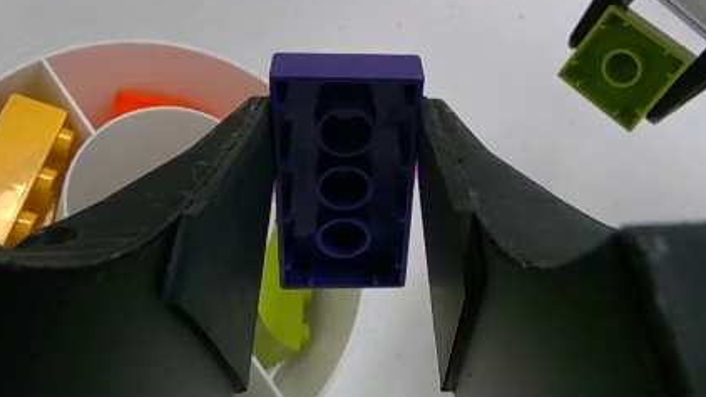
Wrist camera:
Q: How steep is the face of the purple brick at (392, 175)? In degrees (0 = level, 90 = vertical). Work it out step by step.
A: Normal (right, down, forward): (0.01, 0.65, -0.76)
Up: (0.41, -0.40, -0.82)
Result: 69°.
